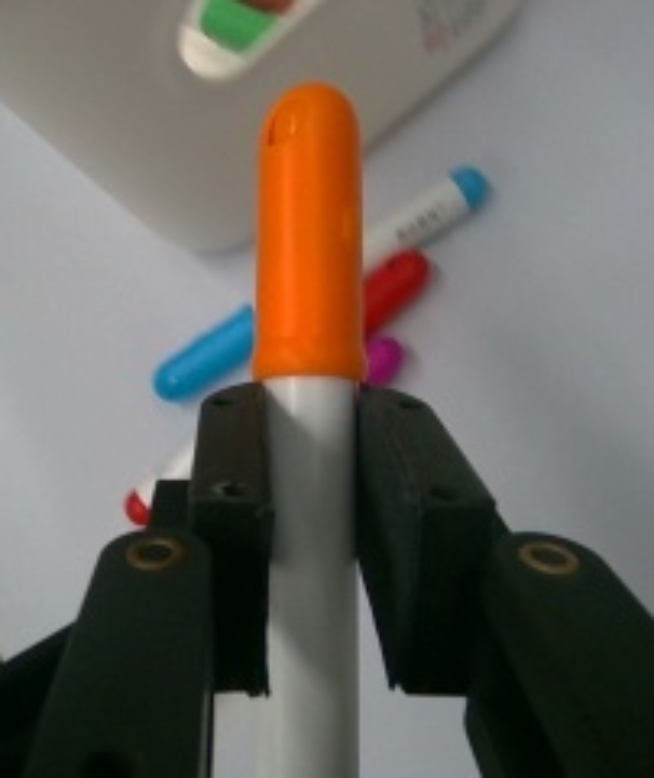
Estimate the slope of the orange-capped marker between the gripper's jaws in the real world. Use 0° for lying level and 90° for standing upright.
3 degrees

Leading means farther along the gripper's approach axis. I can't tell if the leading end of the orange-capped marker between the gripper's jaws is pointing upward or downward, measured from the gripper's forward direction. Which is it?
up

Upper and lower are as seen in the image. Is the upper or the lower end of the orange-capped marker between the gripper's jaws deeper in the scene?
upper

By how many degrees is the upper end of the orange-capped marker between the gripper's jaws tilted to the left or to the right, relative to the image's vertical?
1 degree left

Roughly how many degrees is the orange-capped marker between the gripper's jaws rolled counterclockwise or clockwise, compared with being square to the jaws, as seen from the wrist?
0 degrees

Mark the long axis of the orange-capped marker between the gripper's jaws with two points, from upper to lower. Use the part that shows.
(307,85) and (313,381)

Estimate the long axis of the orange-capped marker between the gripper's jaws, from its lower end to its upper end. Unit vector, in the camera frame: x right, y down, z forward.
[-0.02, -0.98, 0.20]

